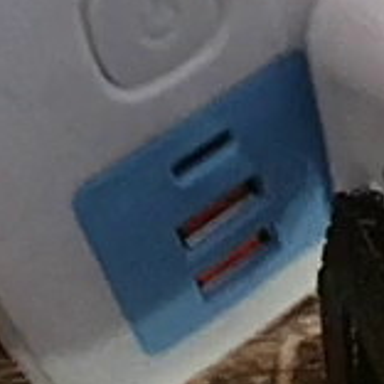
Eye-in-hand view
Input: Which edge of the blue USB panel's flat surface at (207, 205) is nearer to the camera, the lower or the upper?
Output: The upper edge
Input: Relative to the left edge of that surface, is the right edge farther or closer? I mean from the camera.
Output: Farther
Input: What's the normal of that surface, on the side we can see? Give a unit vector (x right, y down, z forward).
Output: x=0.47, y=0.52, z=-0.71
